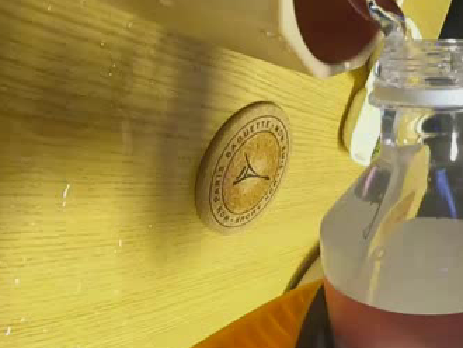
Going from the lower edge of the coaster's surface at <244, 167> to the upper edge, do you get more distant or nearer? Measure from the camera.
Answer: nearer
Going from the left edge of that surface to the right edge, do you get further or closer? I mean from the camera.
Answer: further
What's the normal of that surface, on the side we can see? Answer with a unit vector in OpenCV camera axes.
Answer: [0.76, 0.25, -0.60]
